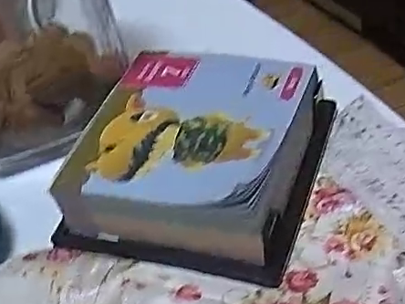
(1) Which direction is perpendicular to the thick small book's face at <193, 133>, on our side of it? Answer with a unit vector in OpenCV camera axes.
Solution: [-0.16, -0.76, -0.63]
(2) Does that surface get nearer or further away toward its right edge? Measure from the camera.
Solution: Nearer.
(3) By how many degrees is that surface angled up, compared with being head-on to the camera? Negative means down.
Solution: 52
